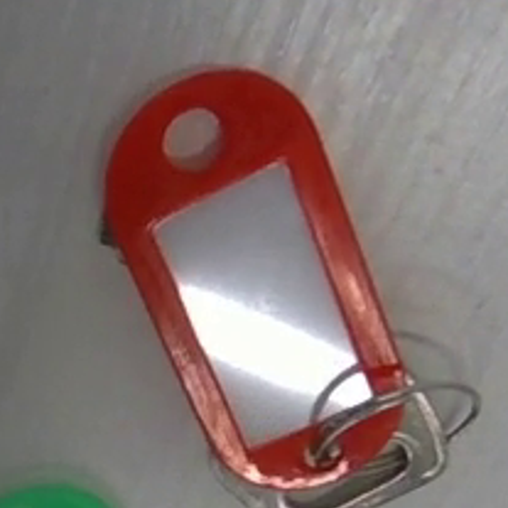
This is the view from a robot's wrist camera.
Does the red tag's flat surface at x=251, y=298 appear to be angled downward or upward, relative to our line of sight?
downward
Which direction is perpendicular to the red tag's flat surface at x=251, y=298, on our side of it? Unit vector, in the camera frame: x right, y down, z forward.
[0.16, 0.28, -0.95]
